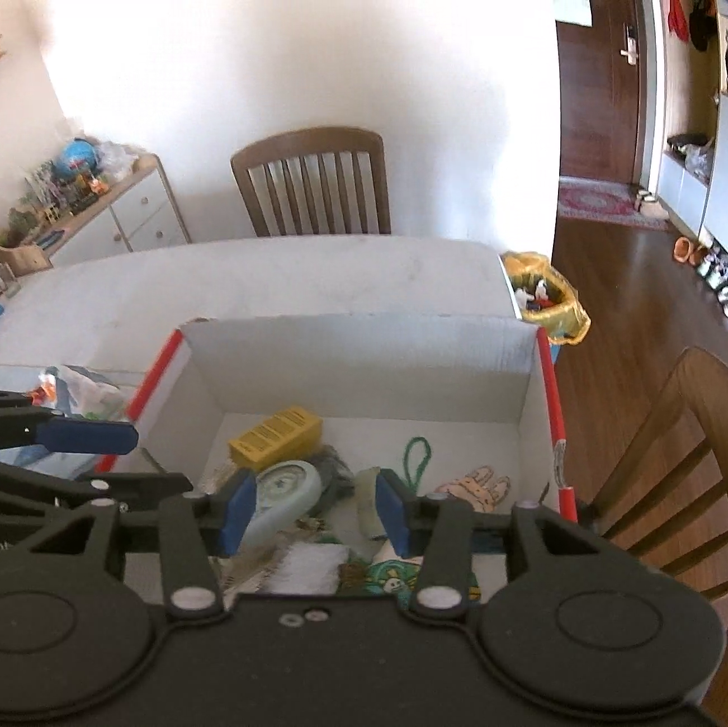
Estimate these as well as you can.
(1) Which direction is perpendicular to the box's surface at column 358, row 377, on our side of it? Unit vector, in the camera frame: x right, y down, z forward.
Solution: (-0.14, 0.66, -0.74)
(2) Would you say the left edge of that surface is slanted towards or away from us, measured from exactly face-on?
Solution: away
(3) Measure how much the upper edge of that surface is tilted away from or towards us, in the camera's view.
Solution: 44° towards
